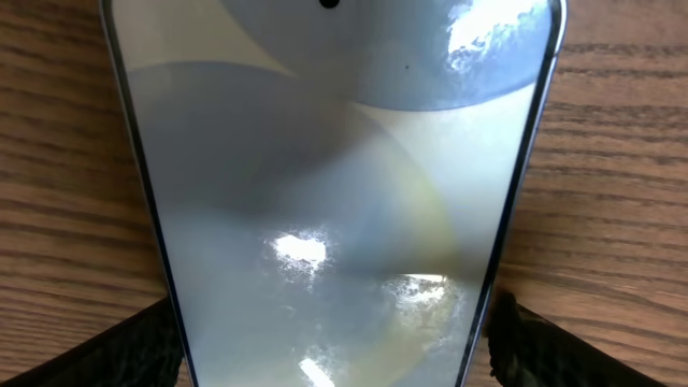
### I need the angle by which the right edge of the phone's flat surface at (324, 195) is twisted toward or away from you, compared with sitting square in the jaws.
3° toward me

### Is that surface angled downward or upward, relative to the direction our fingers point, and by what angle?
0°

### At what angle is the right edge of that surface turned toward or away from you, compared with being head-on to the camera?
7° toward me

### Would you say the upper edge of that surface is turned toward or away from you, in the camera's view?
toward me

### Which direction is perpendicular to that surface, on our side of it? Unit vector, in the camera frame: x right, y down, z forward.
(-0.06, 0.44, -0.90)

